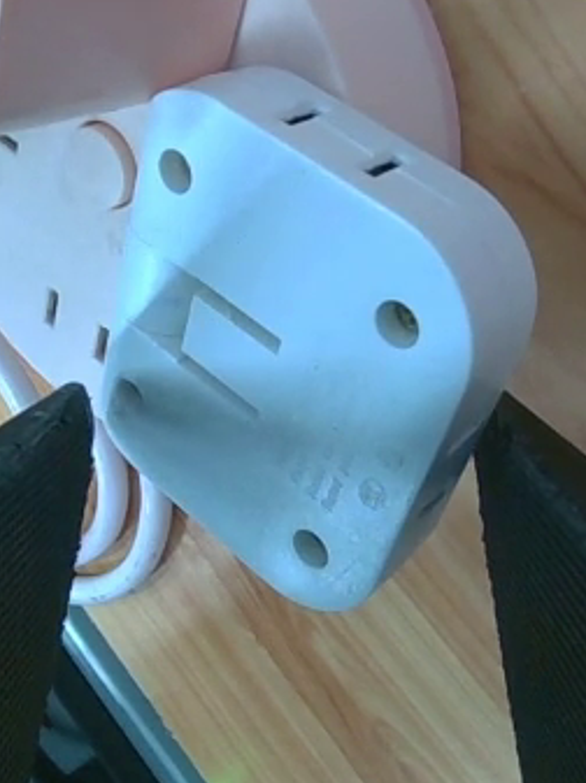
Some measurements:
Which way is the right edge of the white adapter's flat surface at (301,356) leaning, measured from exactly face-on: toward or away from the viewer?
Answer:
Toward
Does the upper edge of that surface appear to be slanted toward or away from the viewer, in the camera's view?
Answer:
Toward
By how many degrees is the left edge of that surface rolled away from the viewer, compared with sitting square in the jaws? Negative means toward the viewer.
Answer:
36
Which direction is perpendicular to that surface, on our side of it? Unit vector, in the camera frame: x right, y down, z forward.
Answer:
x=-0.62, y=0.39, z=-0.68
